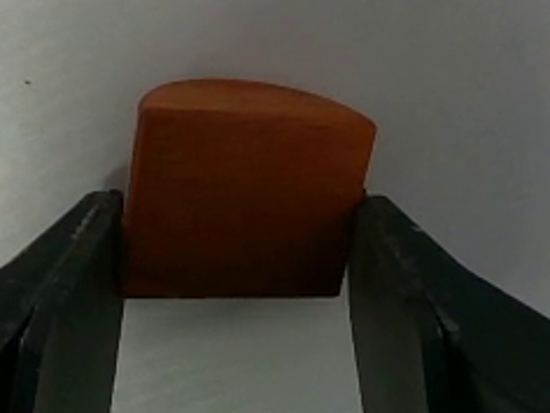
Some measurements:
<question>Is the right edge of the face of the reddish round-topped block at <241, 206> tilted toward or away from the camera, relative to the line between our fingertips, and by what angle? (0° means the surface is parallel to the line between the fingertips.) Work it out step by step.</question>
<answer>Normal (right, down, forward): [0.20, 0.44, -0.87]
Line between the fingertips: [1.00, -0.01, 0.02]
Result: Away from the camera by 10°</answer>
